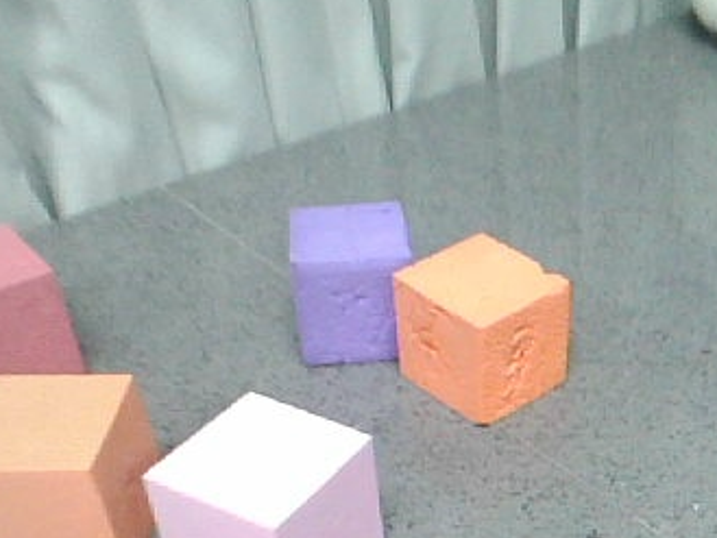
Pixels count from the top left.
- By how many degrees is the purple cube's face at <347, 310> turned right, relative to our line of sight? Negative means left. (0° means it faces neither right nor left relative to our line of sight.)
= -1
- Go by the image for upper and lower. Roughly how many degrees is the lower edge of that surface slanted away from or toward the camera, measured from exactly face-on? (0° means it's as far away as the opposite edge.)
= away from the camera by 34°
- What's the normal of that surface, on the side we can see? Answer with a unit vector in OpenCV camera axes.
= x=-0.01, y=0.53, z=-0.85
